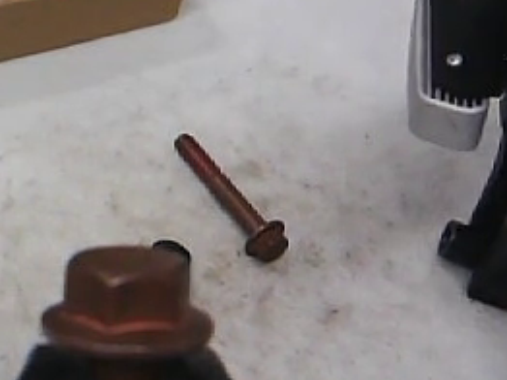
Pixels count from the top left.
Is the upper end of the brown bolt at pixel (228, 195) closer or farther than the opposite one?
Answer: farther
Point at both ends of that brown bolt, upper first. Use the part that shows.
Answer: (178, 137) and (280, 255)
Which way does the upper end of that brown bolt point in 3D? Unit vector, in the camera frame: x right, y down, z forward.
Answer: x=-0.58, y=-0.66, z=0.48
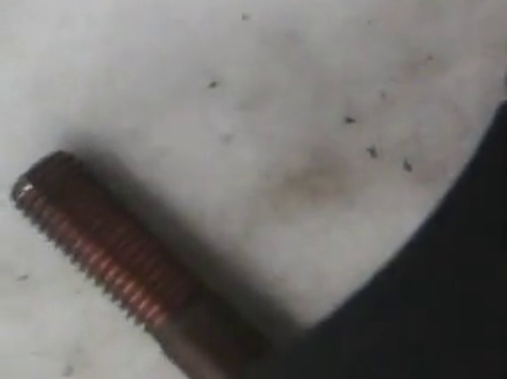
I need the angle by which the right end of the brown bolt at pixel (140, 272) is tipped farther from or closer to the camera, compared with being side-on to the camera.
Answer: 3 degrees closer
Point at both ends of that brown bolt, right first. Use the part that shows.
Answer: (247, 375) and (31, 168)
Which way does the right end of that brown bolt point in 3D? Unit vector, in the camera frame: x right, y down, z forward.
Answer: x=0.71, y=0.70, z=-0.03
